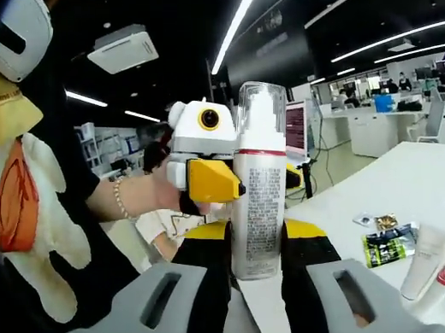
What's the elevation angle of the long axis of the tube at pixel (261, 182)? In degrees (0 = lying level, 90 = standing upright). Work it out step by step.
Ends: upper (265, 82); lower (256, 280)
Axis, lower to upper (right, down, forward): x=0.03, y=-0.99, z=-0.11
Up: x=-0.27, y=-0.93, z=-0.23
Result: 71 degrees
